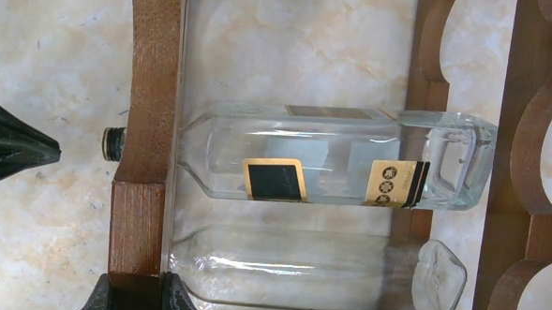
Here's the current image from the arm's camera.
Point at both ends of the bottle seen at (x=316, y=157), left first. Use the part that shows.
(x=178, y=150) and (x=491, y=166)
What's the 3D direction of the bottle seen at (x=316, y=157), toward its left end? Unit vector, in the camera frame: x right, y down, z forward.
(-0.98, -0.07, -0.19)
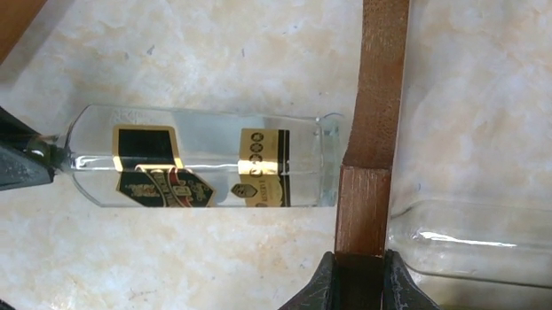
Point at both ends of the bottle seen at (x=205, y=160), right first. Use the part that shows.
(x=341, y=164) and (x=23, y=155)
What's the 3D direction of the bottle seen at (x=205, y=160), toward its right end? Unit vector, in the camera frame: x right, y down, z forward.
(1.00, 0.02, -0.03)
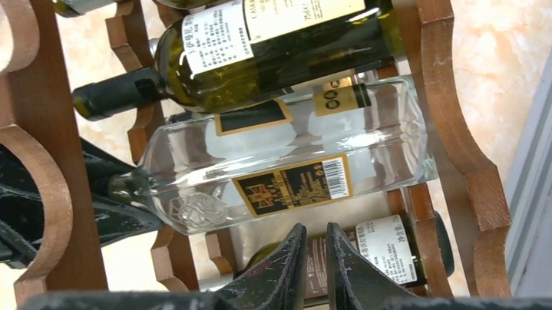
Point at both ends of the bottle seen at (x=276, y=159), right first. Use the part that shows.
(x=424, y=123) and (x=111, y=199)
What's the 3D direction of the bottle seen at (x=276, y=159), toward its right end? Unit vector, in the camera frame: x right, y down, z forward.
(0.96, -0.24, -0.16)
